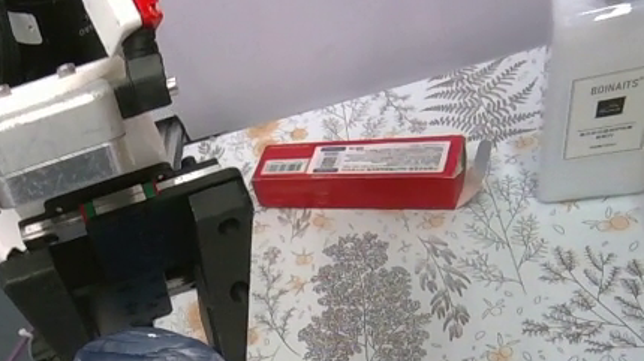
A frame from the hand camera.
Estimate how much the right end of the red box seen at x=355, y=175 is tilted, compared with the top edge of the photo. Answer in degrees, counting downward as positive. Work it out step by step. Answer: Ends: right x=467, y=175; left x=253, y=176
Result: 0
